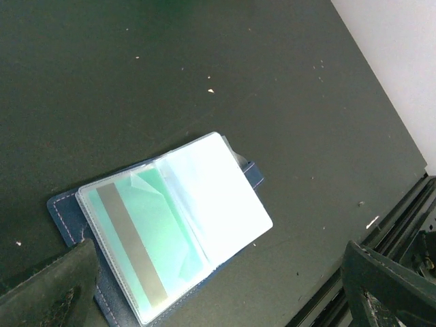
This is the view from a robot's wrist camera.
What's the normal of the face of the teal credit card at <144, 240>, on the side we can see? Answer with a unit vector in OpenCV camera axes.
(0.55, -0.35, -0.76)
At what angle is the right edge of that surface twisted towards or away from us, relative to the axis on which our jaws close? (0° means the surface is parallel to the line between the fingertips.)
34 deg away
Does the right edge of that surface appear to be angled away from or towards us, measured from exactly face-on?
away
